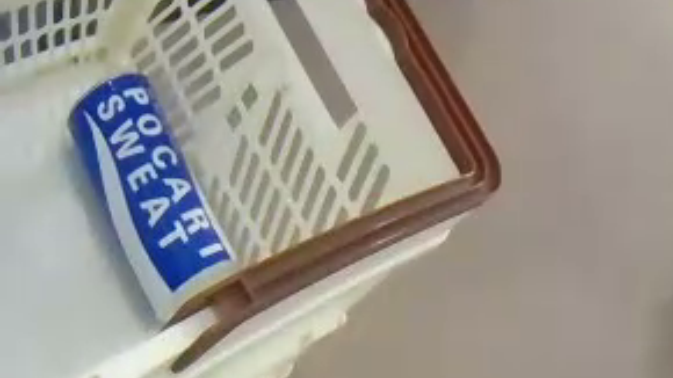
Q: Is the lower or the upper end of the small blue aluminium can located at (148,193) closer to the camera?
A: lower
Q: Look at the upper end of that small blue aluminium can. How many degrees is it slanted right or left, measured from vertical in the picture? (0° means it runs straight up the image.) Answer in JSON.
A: {"direction": "left", "degrees": 25}
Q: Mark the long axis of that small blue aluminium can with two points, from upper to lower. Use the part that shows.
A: (101,83) and (202,301)
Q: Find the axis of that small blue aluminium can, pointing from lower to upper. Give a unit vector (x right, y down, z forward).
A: x=-0.48, y=-0.84, z=0.27
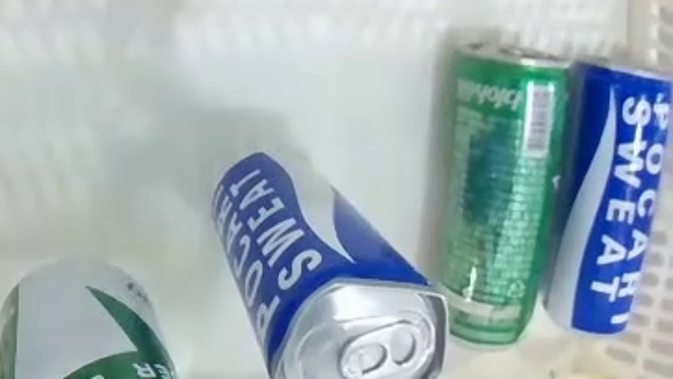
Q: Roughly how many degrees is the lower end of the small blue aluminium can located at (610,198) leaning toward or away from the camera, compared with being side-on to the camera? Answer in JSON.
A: {"direction": "away", "degrees": 13}
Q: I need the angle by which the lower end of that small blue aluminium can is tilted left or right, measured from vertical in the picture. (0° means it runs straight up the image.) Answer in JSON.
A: {"direction": "left", "degrees": 10}
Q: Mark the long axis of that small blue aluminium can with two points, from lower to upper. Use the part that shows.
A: (580,331) and (626,63)
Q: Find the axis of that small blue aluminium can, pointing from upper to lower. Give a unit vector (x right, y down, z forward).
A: x=-0.08, y=0.96, z=0.26
